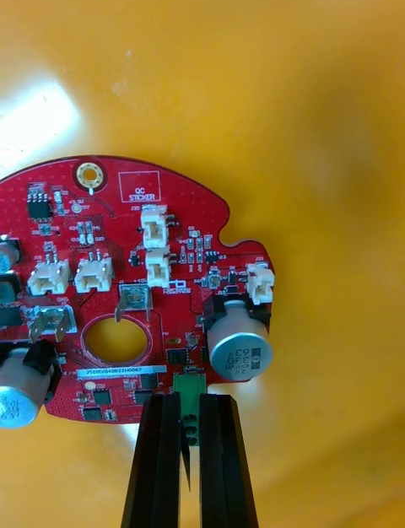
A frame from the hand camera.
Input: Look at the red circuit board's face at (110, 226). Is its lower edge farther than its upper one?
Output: yes
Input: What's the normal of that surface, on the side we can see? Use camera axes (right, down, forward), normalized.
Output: (0.12, 0.41, -0.90)
